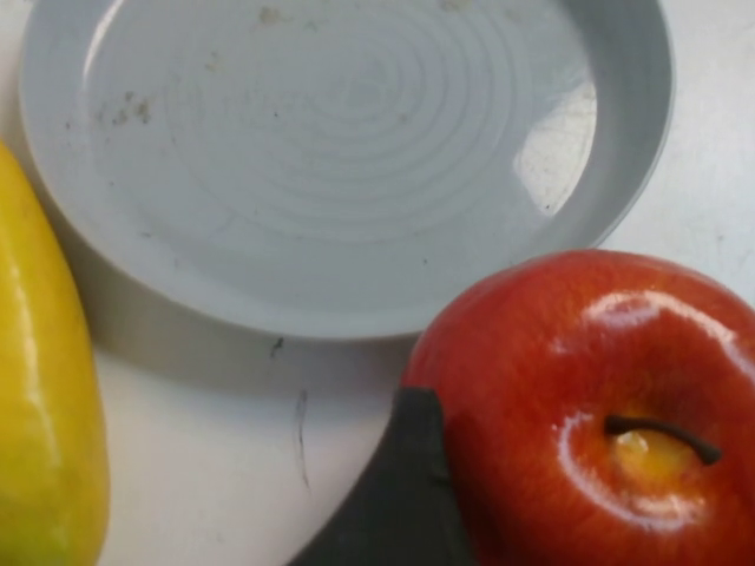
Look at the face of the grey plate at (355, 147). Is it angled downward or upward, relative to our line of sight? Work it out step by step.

Normal (right, down, forward): (-0.04, -0.40, -0.92)
Result: Up.

